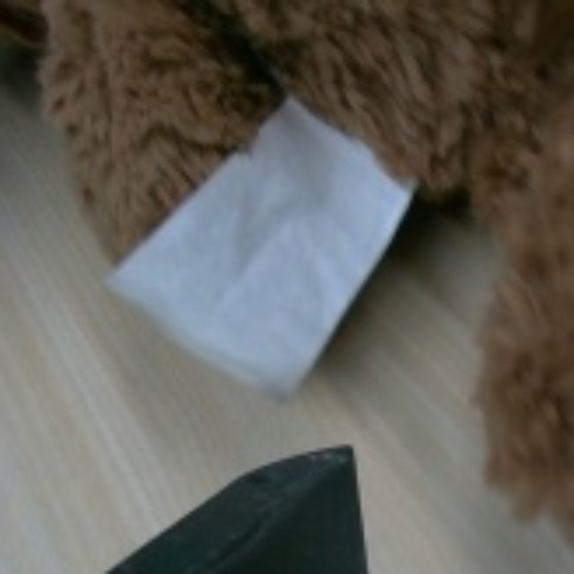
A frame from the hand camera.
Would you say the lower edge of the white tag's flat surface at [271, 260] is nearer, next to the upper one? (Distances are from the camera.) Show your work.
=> Normal (right, down, forward): [-0.12, -0.30, -0.95]
Result: yes
